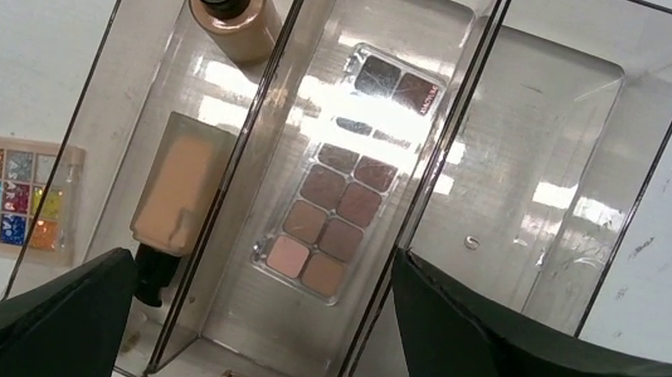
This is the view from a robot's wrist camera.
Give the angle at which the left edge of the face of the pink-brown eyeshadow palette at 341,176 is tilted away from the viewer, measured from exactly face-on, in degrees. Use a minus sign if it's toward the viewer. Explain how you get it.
Normal (right, down, forward): [-0.05, -0.02, -1.00]
Result: 2
